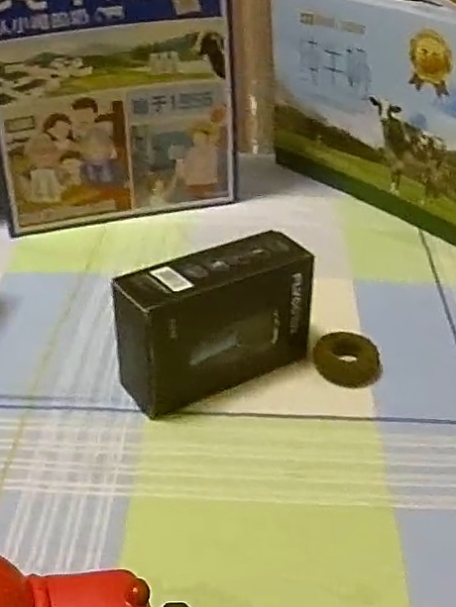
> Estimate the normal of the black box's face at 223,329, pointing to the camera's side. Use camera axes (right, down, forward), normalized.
x=0.59, y=0.40, z=-0.70
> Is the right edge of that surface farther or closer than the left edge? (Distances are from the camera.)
farther
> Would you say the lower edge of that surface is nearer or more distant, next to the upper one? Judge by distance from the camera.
more distant
